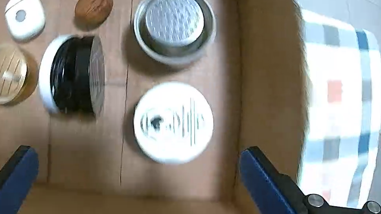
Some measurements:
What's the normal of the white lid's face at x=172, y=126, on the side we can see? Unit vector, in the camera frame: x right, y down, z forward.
(0.14, -0.01, -0.99)
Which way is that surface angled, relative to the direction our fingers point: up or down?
Up
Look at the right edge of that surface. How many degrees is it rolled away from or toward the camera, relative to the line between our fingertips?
Toward by 5 degrees
